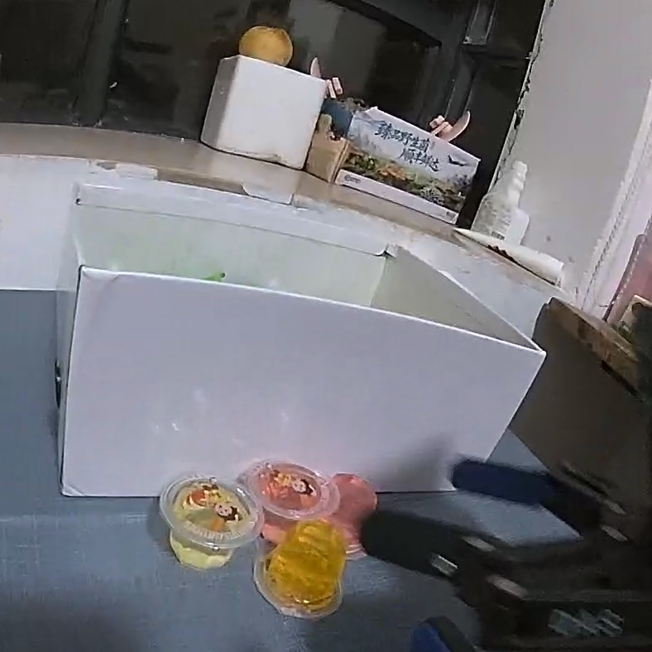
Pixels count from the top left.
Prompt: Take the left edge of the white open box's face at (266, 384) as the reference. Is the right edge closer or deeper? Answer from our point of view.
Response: Deeper

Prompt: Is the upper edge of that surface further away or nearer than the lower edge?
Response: Nearer

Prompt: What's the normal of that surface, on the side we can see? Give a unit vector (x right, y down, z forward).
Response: x=0.42, y=0.45, z=-0.78

